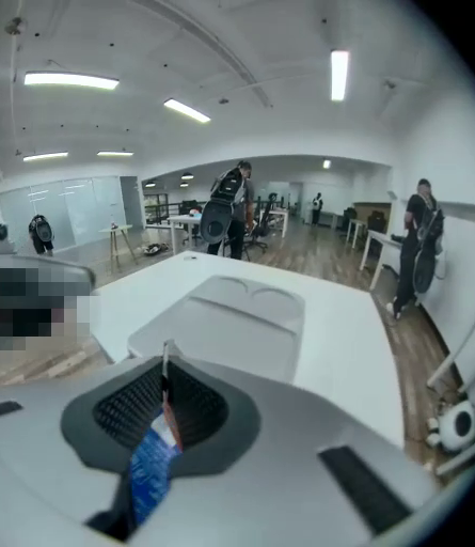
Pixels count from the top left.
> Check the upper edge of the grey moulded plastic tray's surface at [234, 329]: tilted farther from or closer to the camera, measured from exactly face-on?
Farther from the camera
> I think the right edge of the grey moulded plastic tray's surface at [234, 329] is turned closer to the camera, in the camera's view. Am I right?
No
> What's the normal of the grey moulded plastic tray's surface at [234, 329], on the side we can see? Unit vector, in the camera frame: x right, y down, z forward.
x=0.08, y=-0.89, z=-0.44
